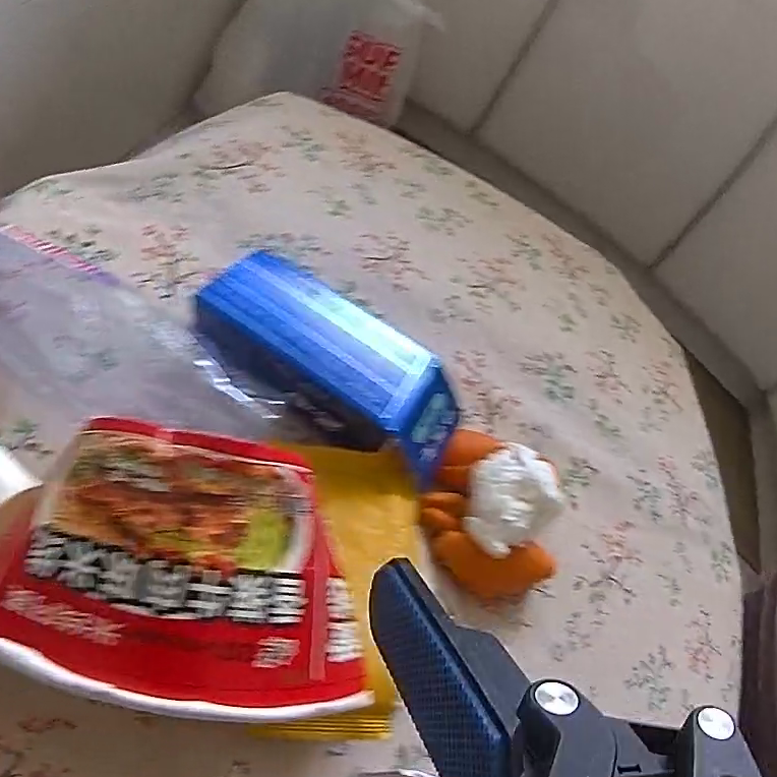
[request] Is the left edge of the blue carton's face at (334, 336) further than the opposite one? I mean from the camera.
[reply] No
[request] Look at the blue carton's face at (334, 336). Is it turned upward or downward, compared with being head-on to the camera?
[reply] Up
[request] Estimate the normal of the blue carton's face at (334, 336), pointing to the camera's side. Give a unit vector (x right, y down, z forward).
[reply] (0.38, -0.56, -0.74)
